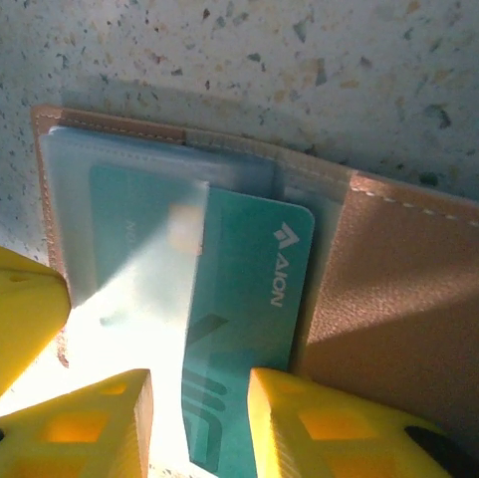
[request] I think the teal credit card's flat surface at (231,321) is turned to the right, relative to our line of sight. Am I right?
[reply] no
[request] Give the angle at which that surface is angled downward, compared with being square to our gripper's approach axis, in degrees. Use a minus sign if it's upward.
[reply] -4
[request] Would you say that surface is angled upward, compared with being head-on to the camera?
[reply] no
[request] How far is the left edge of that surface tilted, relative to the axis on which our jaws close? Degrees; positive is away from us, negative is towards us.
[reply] 32
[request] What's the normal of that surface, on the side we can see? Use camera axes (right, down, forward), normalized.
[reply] [-0.44, 0.32, -0.84]
